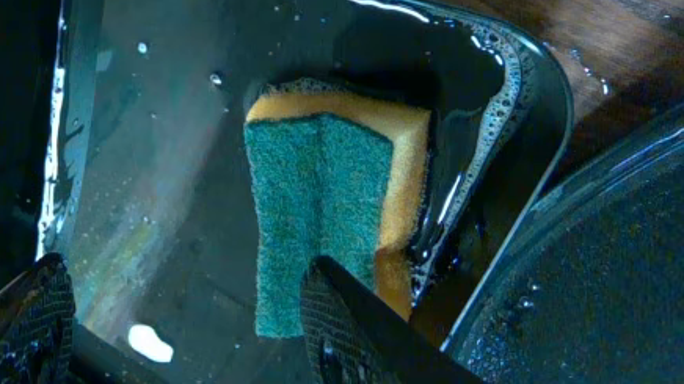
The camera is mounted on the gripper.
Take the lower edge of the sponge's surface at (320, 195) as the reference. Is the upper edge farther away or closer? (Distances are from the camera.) closer
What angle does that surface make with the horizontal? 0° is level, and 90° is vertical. 4 deg
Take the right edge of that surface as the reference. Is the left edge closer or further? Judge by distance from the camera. further
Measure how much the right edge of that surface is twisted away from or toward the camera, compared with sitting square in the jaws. toward the camera by 25 deg
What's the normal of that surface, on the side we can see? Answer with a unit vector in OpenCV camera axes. [-0.15, 0.41, -0.90]
